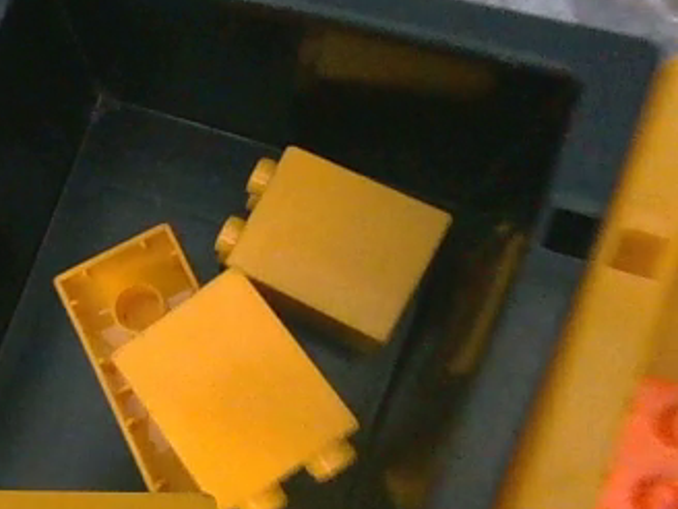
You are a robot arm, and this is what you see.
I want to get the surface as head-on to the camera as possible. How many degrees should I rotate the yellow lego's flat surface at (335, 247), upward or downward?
Turn it 11 degrees down.
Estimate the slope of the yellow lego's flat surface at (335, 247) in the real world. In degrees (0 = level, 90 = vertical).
1 degree.
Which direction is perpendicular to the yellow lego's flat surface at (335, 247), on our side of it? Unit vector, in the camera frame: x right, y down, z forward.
(0.09, -0.19, -0.98)
